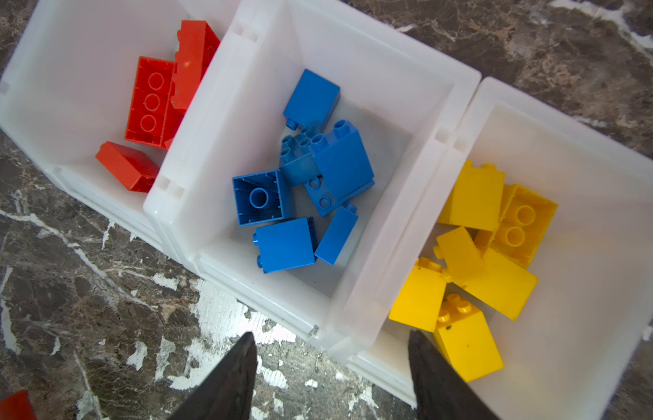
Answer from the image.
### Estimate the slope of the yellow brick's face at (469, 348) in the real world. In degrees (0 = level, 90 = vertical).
0 degrees.

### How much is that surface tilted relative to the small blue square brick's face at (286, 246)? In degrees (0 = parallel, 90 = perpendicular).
2 degrees.

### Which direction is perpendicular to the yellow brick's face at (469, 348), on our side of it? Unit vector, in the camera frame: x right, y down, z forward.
x=-0.09, y=-0.01, z=-1.00

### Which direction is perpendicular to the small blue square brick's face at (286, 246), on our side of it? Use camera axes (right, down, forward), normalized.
x=-0.07, y=0.01, z=-1.00

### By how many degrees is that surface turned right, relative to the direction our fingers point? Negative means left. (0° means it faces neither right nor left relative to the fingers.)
-4

